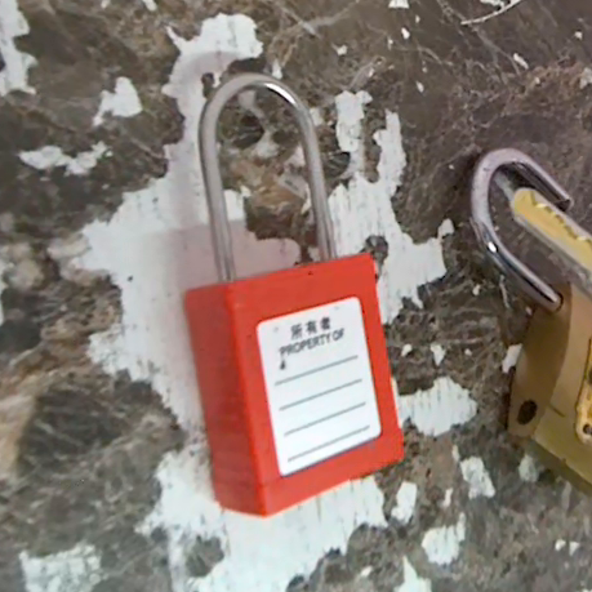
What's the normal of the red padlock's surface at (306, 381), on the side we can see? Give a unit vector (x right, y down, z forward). (0.53, -0.06, -0.84)
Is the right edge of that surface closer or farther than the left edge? Farther
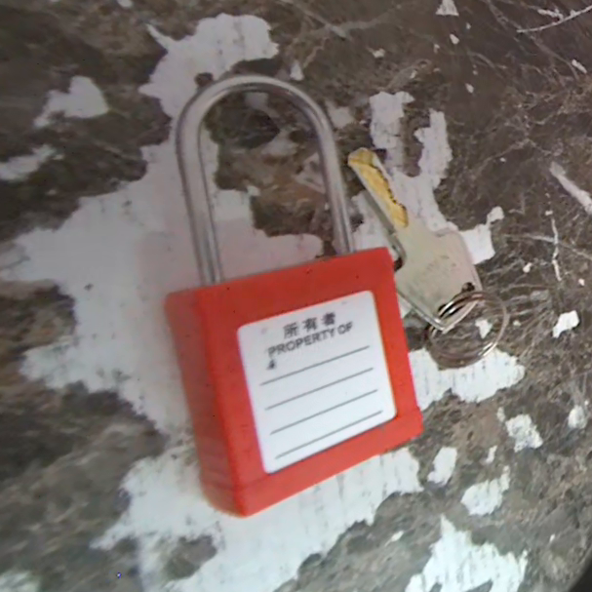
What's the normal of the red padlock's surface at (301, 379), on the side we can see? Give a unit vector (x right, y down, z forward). (0.35, -0.02, -0.94)
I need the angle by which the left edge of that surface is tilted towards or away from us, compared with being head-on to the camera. 21° towards us
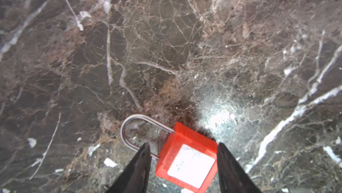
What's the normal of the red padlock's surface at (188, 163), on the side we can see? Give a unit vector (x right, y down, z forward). (-0.02, 0.26, -0.97)
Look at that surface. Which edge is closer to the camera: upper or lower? The upper edge
